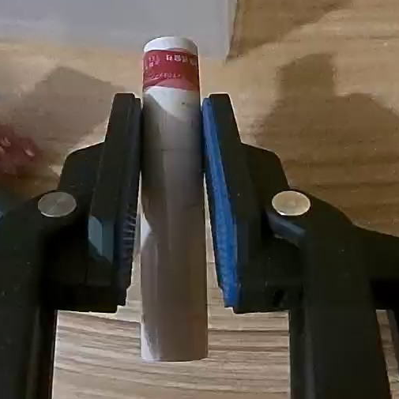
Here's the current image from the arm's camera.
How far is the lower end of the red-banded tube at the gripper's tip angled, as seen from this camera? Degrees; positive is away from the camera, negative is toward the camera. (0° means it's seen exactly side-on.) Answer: -5
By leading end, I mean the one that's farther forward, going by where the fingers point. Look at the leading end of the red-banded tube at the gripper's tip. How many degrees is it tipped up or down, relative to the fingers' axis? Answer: Up by 46 degrees.
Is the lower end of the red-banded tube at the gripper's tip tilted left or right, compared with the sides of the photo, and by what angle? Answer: Right by 1 degree.
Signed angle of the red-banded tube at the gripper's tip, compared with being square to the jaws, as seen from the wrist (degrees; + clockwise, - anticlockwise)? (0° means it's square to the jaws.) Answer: -1
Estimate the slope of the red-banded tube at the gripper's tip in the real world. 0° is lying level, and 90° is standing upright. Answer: 14 degrees.
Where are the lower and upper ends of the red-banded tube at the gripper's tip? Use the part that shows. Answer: x=176, y=361 and x=170, y=36
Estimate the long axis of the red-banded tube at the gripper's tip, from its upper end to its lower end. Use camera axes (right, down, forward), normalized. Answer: [0.04, 1.00, -0.08]
